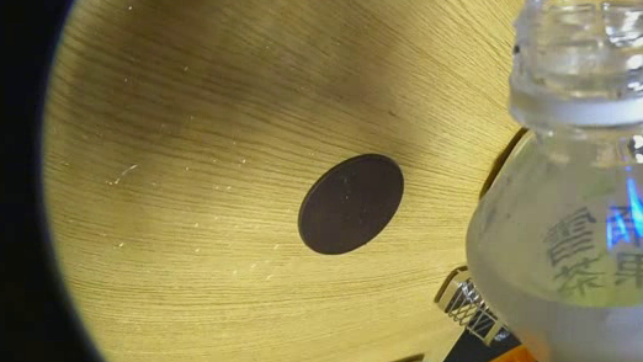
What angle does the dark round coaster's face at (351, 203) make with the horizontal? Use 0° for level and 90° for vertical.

1 degree

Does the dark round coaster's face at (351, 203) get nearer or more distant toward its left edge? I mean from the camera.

nearer

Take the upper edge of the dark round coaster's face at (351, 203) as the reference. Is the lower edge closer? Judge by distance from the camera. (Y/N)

N

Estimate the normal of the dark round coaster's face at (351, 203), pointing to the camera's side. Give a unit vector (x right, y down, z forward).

(0.50, 0.58, -0.64)

